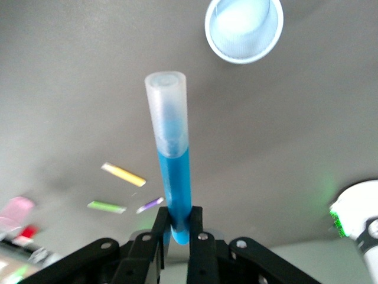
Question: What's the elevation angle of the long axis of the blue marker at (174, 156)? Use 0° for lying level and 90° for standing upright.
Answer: 5 deg

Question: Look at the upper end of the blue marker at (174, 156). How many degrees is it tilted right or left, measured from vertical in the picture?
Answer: Left by 7 deg

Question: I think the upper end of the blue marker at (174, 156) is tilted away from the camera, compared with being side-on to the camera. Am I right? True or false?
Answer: False

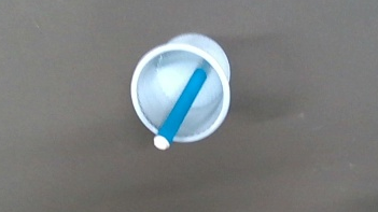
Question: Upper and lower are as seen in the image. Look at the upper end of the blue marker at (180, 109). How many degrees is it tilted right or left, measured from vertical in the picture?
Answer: Right by 30 deg

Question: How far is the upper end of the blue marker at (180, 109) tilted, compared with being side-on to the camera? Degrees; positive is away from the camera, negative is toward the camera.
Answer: 36

